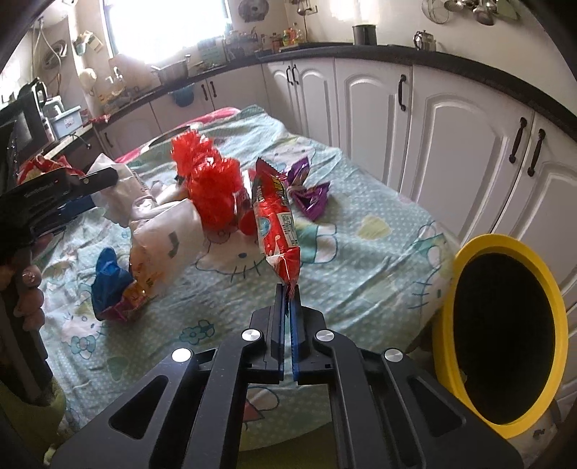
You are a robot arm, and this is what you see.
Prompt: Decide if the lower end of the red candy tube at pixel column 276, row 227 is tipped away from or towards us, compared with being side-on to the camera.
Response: towards us

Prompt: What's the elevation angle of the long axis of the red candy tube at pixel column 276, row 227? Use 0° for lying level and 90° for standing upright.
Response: 7 degrees

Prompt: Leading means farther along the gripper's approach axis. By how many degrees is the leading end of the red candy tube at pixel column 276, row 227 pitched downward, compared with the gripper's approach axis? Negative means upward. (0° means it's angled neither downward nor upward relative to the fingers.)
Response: -40

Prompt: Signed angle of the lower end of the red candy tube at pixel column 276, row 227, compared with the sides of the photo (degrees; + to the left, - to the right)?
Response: -12

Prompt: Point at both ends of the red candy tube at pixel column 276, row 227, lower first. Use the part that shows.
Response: column 291, row 296 and column 261, row 157

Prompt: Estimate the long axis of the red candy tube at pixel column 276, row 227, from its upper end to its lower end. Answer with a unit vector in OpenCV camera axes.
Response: x=0.20, y=0.79, z=-0.58

